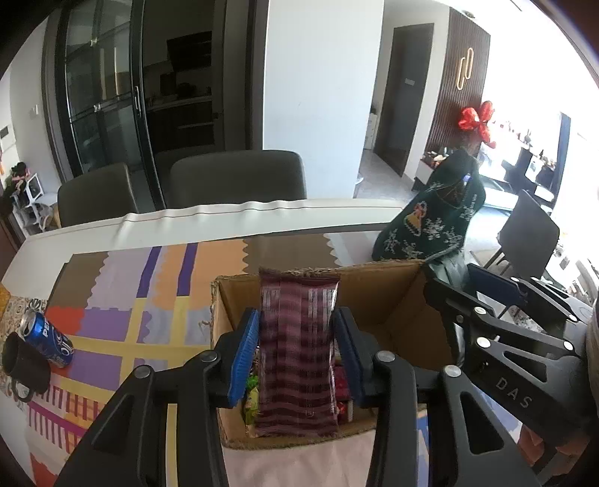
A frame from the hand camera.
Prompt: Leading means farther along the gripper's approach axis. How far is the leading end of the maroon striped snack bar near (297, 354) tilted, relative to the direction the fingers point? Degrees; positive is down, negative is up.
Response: -51

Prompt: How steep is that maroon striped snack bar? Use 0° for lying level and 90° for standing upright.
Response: 22 degrees

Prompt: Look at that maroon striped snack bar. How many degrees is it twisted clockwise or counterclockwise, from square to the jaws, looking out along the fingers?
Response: 1 degree clockwise

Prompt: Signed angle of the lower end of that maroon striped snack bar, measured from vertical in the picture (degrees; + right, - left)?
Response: -1

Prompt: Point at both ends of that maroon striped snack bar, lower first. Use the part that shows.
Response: (296, 437) and (298, 270)

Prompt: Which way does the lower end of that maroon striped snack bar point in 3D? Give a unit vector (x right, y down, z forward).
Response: (-0.01, 0.89, -0.45)

